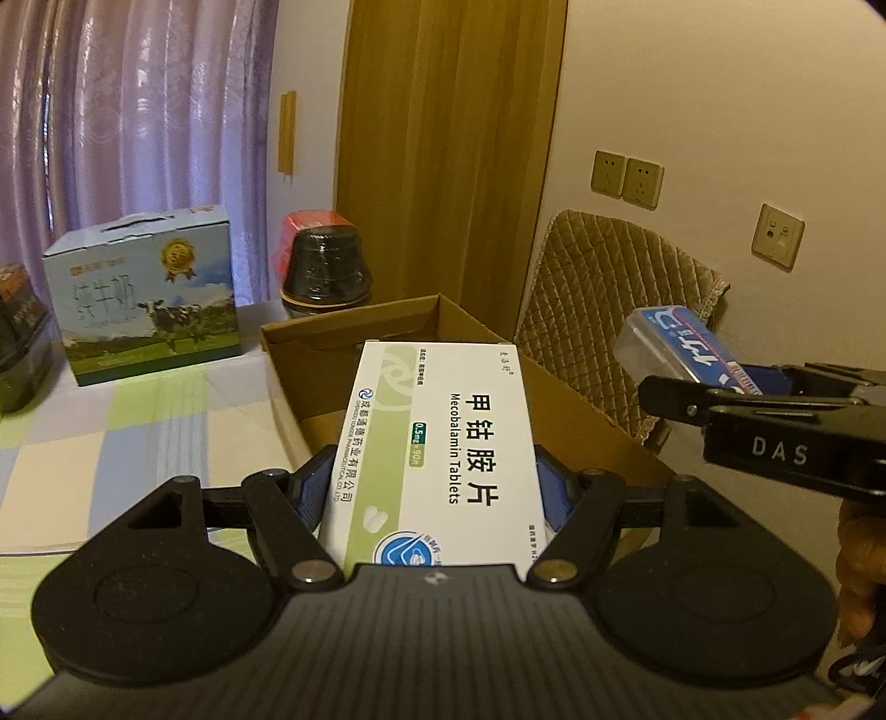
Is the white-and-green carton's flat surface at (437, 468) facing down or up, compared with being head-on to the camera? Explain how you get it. Normal (right, down, forward): [0.02, -0.77, -0.64]
Result: Up.
